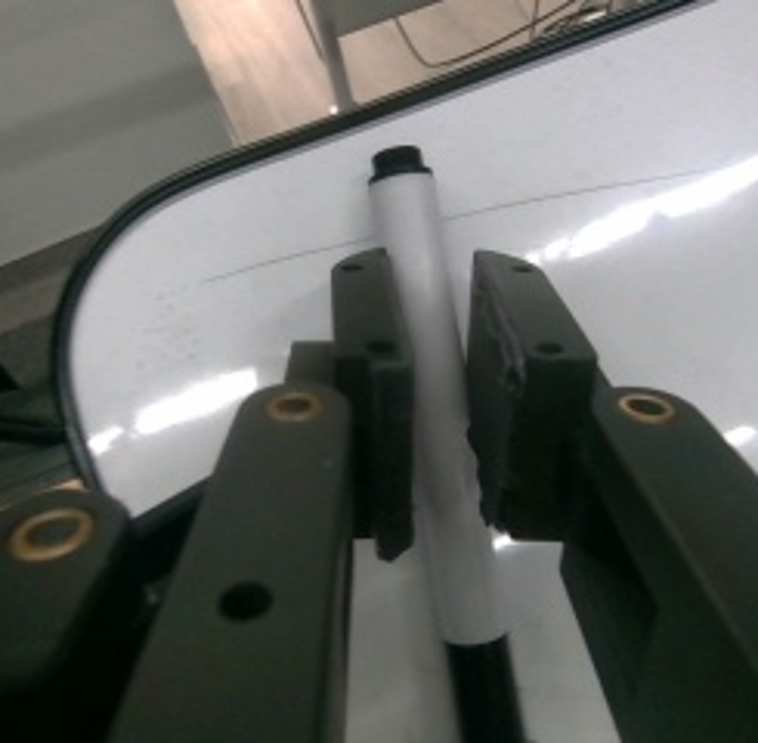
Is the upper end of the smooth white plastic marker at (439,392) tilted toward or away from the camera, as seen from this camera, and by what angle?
4° toward
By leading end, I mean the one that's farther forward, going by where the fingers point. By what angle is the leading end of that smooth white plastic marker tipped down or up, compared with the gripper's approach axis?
73° up
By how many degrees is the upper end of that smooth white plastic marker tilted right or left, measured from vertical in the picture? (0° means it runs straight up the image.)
8° left
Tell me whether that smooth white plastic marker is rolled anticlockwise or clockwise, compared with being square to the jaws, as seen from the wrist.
anticlockwise
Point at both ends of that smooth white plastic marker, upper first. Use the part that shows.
(404,146) and (475,645)
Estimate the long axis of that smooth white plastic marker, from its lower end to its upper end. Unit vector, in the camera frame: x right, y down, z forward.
x=-0.14, y=-0.99, z=-0.01
